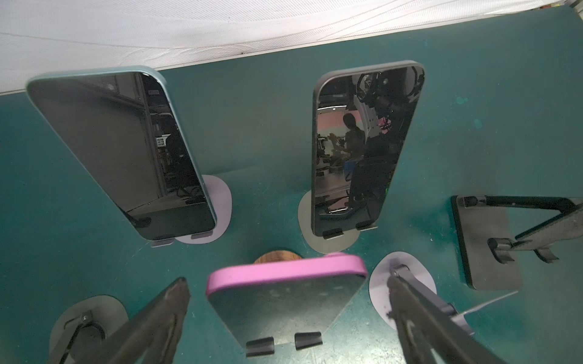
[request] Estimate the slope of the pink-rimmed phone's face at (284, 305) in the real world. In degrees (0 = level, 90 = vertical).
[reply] 57°
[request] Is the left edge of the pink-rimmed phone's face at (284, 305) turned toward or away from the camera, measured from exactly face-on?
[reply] toward the camera
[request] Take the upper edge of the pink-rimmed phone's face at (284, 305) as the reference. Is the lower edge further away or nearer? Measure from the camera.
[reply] further away
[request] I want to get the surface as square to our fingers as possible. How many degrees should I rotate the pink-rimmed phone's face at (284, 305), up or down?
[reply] turn it 18° up
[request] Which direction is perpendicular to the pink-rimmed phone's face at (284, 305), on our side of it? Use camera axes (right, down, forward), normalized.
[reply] x=0.13, y=0.71, z=-0.69
